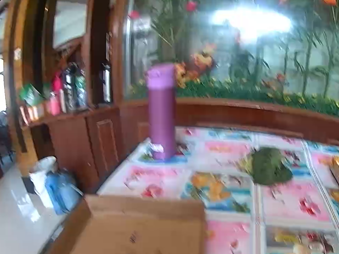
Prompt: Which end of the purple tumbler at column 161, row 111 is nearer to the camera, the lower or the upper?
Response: Upper

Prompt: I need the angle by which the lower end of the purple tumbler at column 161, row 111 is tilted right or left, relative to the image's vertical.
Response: Right by 2°

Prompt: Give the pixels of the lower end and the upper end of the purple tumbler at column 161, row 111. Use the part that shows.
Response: column 165, row 159 and column 161, row 64

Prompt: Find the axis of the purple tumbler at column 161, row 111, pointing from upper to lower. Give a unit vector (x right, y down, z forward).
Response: [0.07, 0.95, 0.30]

